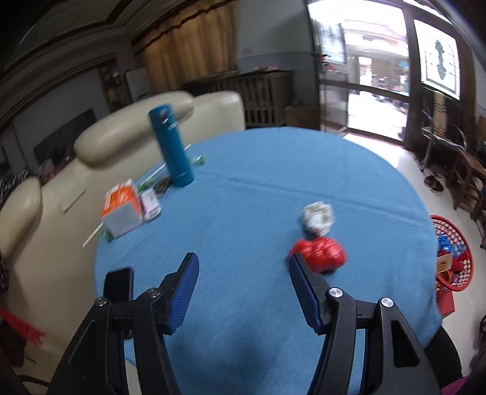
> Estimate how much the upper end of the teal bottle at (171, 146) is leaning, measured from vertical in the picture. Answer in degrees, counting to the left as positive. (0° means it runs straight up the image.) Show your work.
Ends: upper (158, 106); lower (185, 186)
Result: 18
